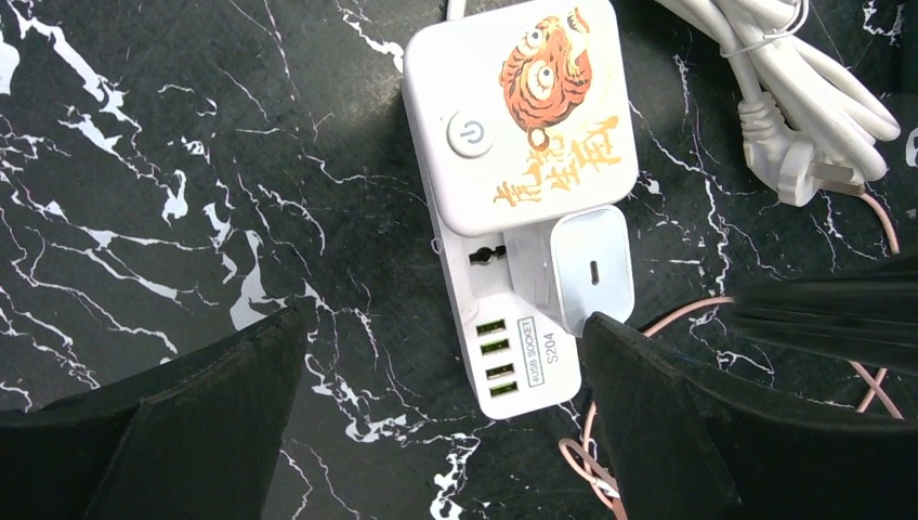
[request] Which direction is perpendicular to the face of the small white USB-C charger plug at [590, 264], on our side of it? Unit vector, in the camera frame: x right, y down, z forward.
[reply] [0.22, 0.24, -0.94]
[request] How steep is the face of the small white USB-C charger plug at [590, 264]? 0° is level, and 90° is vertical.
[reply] 4°
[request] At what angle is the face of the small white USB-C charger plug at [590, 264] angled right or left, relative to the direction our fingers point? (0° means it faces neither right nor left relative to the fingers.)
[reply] right by 14°
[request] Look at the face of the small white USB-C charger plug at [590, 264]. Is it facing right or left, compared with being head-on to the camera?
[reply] right
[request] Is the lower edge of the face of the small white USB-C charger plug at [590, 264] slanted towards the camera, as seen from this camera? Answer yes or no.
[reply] no
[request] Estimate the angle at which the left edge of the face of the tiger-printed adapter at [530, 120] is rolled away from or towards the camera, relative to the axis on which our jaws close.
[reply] towards the camera by 3°
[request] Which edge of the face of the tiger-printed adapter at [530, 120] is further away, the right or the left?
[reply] the right edge
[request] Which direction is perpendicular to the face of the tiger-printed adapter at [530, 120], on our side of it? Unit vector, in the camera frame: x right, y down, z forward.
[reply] [0.08, 0.23, -0.97]
